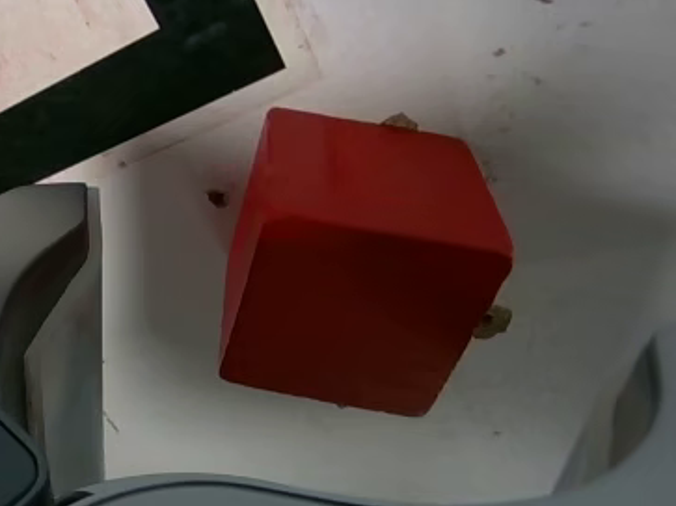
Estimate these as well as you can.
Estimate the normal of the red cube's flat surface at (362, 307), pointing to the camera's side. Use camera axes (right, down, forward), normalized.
(0.07, 0.56, -0.83)
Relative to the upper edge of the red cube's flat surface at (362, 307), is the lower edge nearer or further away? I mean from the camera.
further away
